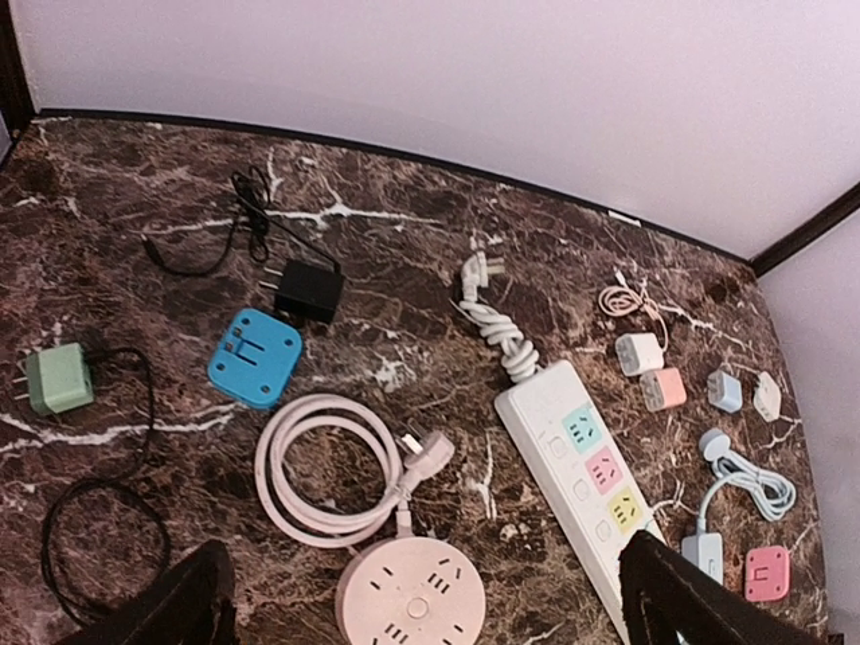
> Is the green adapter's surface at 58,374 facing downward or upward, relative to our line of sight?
upward
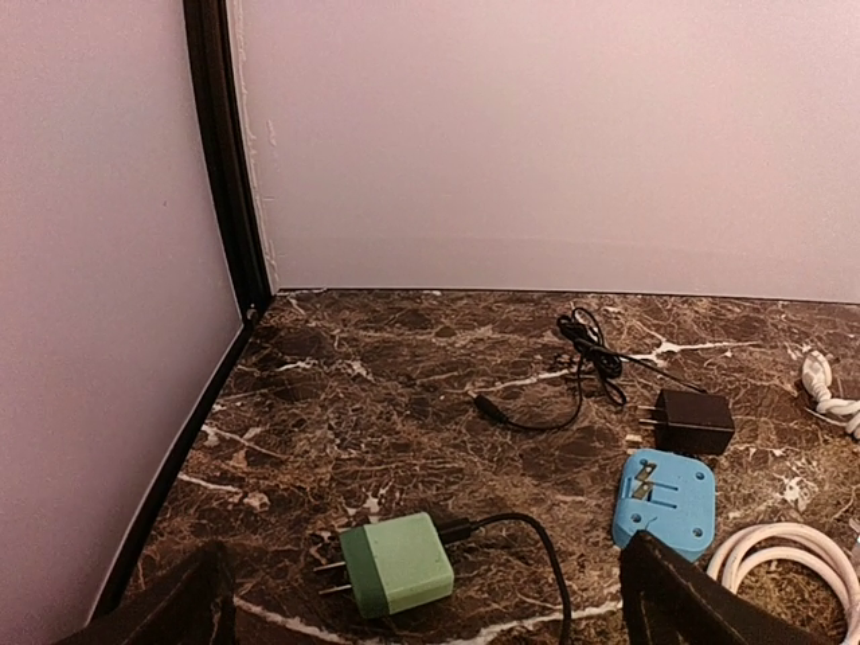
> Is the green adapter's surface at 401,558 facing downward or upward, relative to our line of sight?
upward
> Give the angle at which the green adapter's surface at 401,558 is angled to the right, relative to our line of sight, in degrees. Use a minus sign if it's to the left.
1
